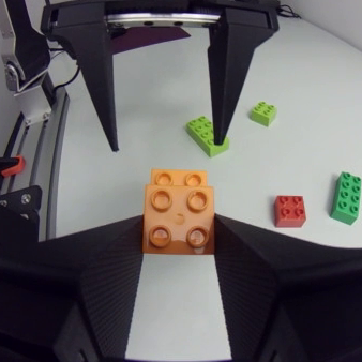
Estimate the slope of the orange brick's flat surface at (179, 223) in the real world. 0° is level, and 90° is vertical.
26°.
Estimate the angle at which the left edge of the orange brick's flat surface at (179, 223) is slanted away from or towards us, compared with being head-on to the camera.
1° towards.
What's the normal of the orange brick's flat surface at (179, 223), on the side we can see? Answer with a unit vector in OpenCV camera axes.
(0.03, -0.22, -0.97)
